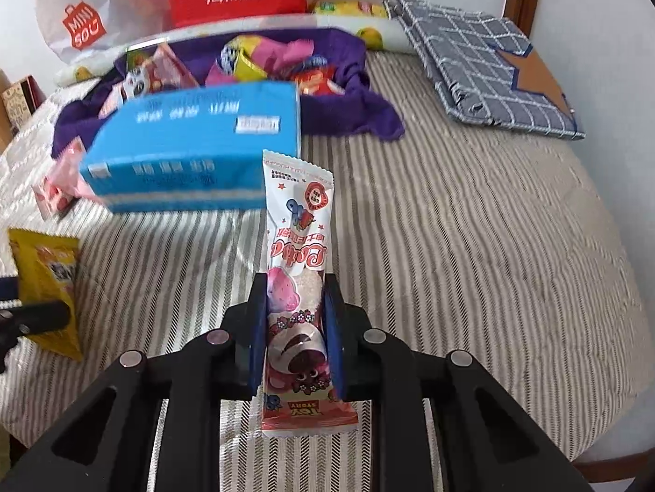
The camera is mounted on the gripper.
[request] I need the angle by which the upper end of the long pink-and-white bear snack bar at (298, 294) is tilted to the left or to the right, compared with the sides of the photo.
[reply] 0°
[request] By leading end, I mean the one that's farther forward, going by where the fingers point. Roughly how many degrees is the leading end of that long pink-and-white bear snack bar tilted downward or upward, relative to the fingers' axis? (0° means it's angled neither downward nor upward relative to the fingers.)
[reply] Upward by 53°
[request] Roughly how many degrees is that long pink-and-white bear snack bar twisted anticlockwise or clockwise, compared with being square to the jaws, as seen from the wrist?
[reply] 0°
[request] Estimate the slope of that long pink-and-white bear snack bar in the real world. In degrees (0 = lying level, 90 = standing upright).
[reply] 15°
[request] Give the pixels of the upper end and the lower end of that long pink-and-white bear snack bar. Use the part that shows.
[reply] (298, 149) and (297, 437)
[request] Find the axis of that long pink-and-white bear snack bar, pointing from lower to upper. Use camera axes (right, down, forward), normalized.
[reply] x=-0.03, y=-0.97, z=0.25
